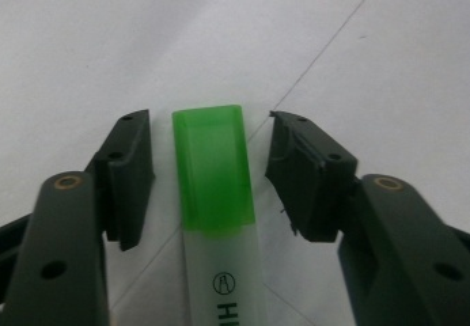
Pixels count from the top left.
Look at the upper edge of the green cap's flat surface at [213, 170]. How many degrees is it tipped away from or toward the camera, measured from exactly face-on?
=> away by 2°
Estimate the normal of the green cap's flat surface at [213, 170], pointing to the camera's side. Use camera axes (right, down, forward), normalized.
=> (0.15, -0.05, -0.99)
